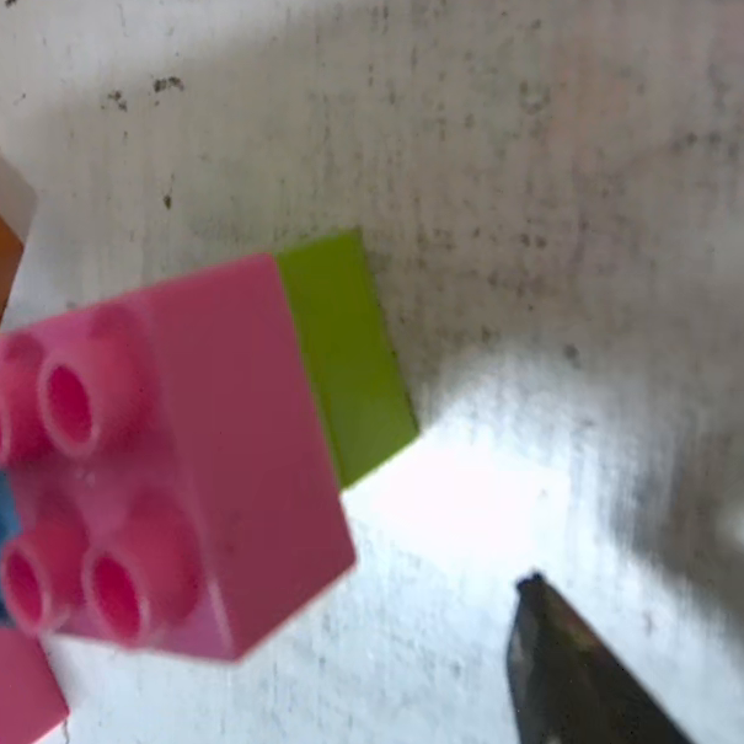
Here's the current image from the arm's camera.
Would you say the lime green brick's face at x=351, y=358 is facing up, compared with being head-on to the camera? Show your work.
Normal (right, down, forward): (0.77, -0.10, -0.64)
Result: yes
